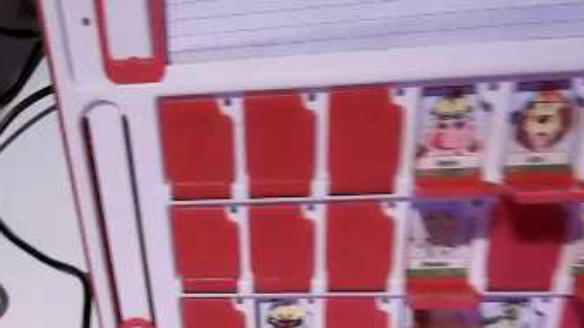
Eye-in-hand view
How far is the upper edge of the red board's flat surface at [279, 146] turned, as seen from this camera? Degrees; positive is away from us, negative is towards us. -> -6
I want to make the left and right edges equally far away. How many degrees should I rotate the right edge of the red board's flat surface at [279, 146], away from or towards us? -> Turn it 6 deg away from us
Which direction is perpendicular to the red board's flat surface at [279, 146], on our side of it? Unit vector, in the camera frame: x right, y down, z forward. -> x=-0.08, y=0.14, z=-0.99
